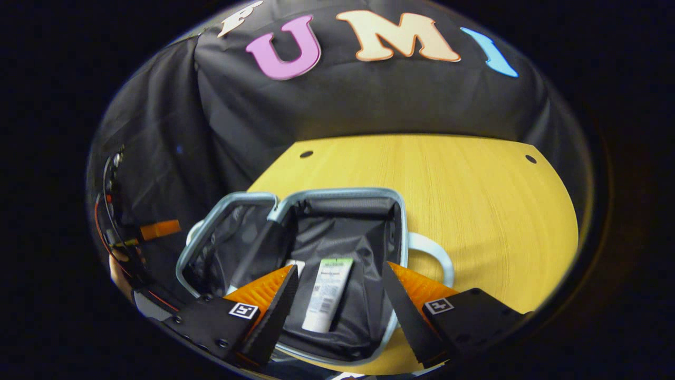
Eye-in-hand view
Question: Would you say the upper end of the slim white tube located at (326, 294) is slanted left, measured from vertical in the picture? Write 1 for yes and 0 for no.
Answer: 0

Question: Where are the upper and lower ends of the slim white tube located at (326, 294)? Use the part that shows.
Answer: (338, 254) and (314, 331)

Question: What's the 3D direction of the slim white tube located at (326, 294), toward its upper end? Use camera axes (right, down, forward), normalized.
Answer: x=0.22, y=-0.69, z=0.69

